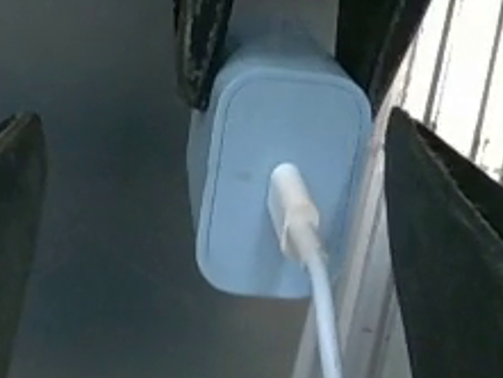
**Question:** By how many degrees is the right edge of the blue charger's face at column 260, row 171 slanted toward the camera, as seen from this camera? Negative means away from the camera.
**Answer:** -9

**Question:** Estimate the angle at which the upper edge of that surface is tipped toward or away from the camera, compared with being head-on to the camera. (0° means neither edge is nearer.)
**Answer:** Toward by 20 degrees

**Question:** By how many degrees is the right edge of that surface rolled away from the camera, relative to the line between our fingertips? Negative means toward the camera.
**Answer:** 8

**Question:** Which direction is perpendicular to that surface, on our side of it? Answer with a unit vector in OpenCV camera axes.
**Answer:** x=0.14, y=0.36, z=-0.92

